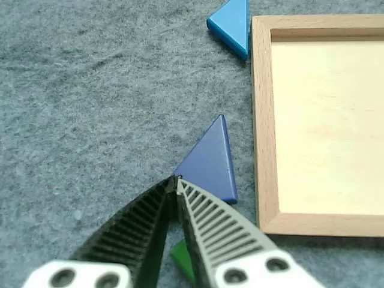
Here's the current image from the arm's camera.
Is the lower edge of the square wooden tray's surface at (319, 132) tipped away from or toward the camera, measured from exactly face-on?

toward

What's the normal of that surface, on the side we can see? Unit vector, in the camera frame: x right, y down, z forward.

[-0.03, -0.25, -0.97]

